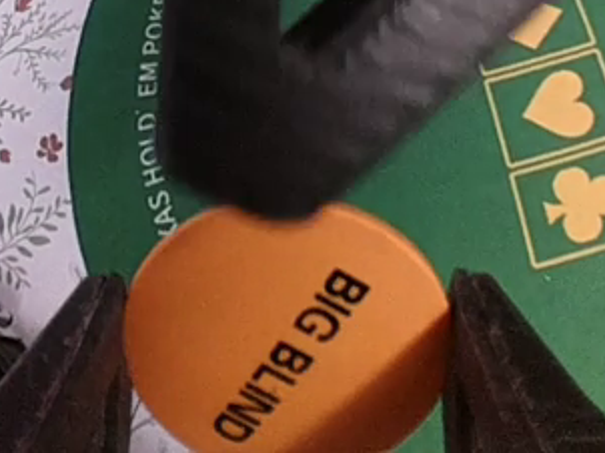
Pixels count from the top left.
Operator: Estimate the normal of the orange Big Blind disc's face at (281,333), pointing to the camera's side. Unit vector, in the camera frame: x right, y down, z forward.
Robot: x=-0.05, y=0.33, z=-0.94
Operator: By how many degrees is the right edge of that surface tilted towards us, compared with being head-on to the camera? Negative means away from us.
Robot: 5
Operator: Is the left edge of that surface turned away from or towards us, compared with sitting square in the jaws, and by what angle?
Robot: away by 4°
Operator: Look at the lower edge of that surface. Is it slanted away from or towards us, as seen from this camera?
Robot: away
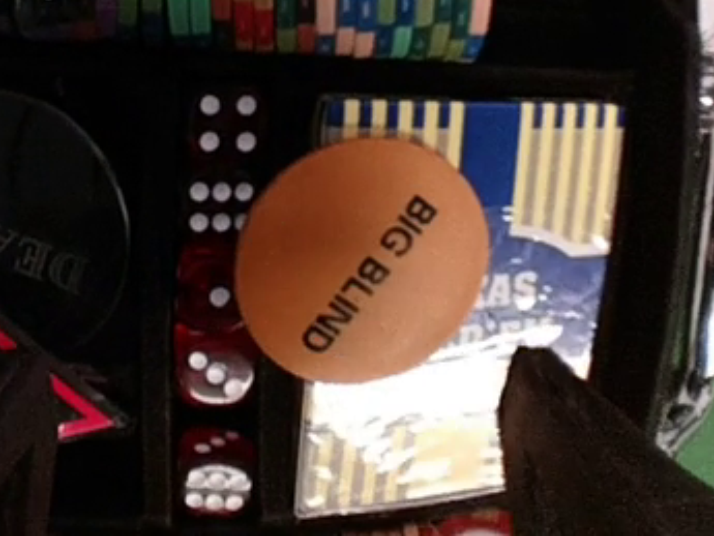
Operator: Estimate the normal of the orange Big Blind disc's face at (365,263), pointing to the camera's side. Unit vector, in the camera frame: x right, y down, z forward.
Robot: x=0.28, y=0.32, z=-0.91
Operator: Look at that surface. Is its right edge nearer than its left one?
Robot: no
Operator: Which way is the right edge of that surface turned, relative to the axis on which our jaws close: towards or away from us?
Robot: away
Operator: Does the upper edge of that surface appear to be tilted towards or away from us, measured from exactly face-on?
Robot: towards
